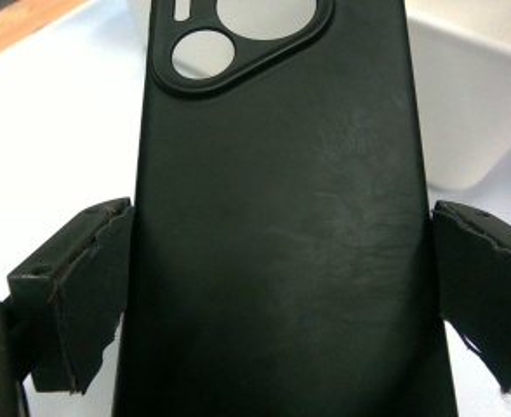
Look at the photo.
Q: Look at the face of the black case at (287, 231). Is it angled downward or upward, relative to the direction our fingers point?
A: Upward
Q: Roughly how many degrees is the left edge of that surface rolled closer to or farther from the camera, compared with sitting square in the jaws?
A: 1° closer to the camera
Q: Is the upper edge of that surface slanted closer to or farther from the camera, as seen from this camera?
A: Farther from the camera
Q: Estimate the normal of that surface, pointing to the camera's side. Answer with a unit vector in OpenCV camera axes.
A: x=0.04, y=-0.22, z=-0.97
